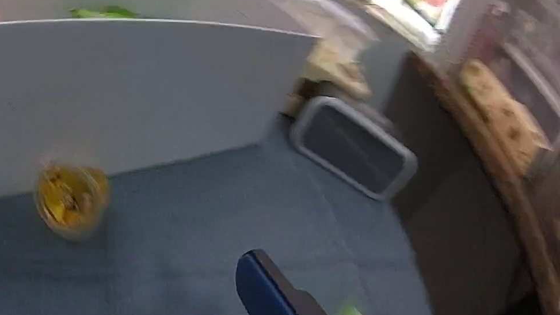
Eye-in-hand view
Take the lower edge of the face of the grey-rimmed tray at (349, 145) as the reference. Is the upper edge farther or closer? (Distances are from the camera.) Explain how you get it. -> Normal (right, down, forward): (-0.11, 0.54, -0.83)
Result: closer
